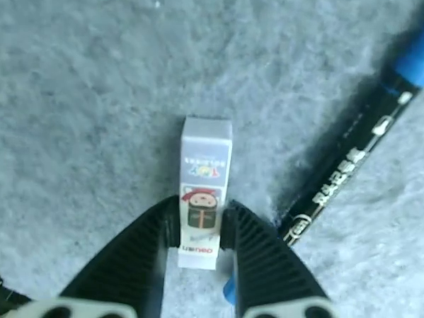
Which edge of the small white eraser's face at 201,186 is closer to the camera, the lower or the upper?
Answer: The upper edge.
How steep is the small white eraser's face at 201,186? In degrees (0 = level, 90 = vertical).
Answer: 6°.
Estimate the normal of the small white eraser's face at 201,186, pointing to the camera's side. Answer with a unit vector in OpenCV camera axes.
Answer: (-0.05, 0.63, -0.78)
